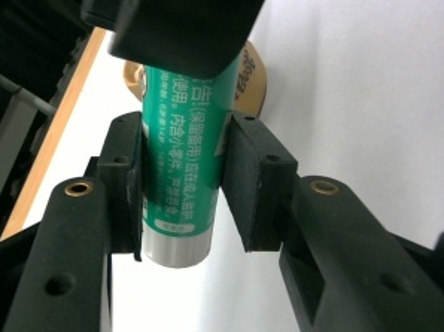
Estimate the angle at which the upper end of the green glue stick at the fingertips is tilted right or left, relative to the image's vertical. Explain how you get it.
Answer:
Ends: upper x=193, y=57; lower x=172, y=267
Result: Right by 6 degrees
